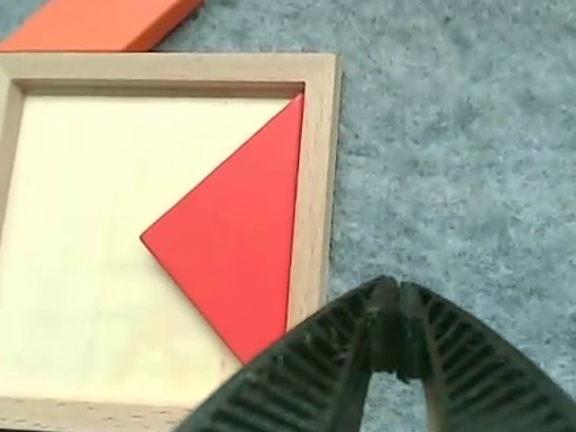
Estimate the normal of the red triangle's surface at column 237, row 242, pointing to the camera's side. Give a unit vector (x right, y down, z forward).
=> x=-0.28, y=-0.16, z=-0.95
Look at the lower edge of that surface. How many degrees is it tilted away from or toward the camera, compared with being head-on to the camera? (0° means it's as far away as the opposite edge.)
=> Toward the camera by 7 degrees
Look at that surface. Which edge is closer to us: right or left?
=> The right edge
